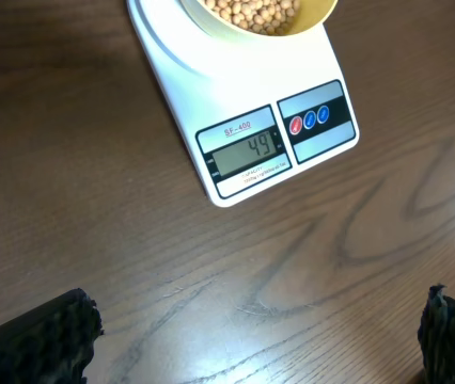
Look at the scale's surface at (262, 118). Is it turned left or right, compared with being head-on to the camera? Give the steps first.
Normal (right, down, forward): [0.32, 0.04, -0.95]
Result: right
